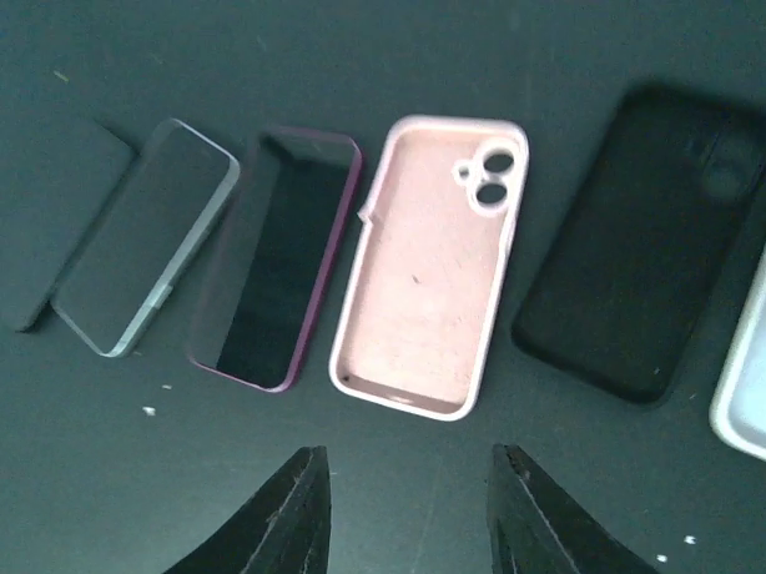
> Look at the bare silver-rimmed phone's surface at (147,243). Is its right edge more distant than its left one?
No.
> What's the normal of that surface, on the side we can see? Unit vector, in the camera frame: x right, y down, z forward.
[-0.31, -0.21, -0.93]
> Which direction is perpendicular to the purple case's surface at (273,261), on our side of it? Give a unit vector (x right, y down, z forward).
[-0.30, -0.20, -0.93]
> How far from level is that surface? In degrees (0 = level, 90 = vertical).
1 deg.
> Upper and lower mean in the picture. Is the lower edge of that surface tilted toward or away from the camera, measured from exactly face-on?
Toward.
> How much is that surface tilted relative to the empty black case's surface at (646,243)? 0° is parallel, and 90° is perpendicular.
1 deg.
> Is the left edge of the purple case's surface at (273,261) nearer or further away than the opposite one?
Further away.
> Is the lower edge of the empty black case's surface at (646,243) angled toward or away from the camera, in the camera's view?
Toward.
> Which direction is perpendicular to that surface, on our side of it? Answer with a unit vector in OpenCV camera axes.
[-0.28, -0.22, -0.93]
